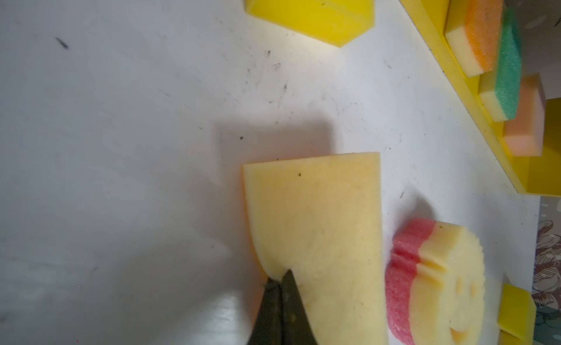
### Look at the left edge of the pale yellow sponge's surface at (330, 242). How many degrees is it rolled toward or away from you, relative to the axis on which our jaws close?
toward me by 22 degrees

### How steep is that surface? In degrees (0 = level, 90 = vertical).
8 degrees

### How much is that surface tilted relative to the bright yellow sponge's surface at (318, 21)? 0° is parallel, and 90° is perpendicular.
87 degrees

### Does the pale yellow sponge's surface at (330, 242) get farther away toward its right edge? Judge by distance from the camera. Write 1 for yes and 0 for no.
1

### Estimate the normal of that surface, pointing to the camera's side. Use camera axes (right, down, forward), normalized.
x=0.39, y=0.06, z=-0.92

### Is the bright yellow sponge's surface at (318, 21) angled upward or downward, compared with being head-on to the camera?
downward

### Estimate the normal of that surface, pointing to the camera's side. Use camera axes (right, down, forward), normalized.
x=0.05, y=1.00, z=0.03

